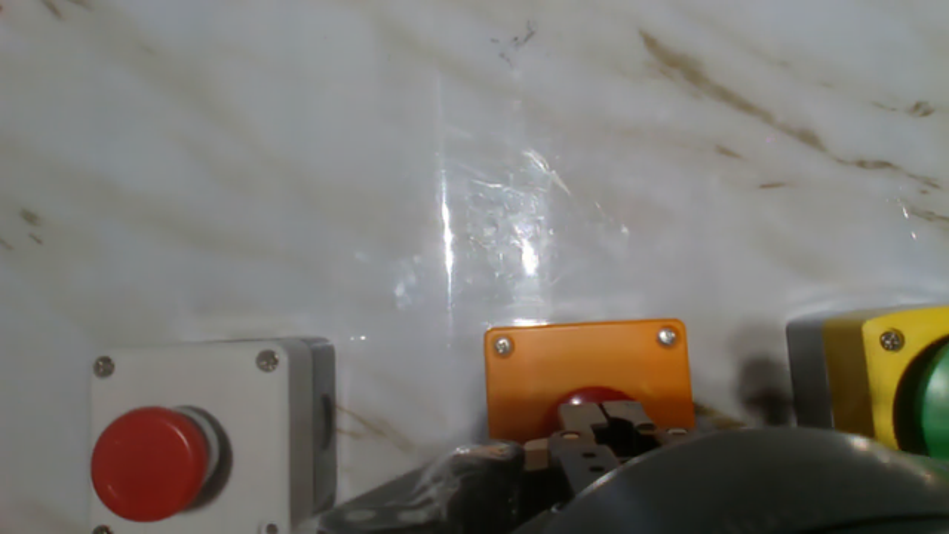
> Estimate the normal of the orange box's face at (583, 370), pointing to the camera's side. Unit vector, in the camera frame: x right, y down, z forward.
(-0.04, -0.14, -0.99)
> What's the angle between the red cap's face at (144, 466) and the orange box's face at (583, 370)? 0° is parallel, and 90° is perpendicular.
4°.
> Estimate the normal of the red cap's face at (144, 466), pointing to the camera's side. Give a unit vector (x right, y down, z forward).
(0.01, -0.09, -1.00)
